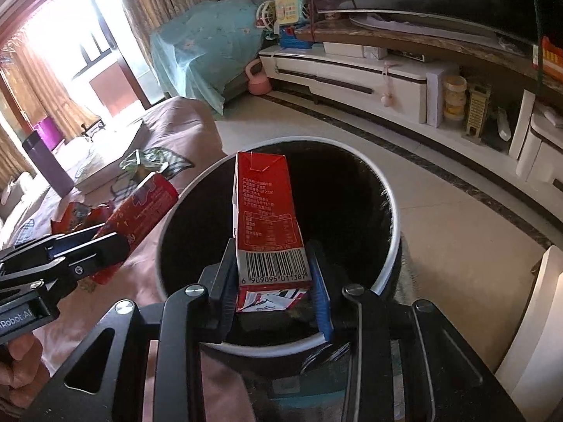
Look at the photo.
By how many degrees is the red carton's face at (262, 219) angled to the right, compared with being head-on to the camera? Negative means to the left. 10
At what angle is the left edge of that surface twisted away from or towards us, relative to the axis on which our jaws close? 10 degrees towards
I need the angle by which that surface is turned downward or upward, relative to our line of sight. 31 degrees up
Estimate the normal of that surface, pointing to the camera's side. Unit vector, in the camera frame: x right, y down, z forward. x=0.22, y=-0.54, z=-0.81
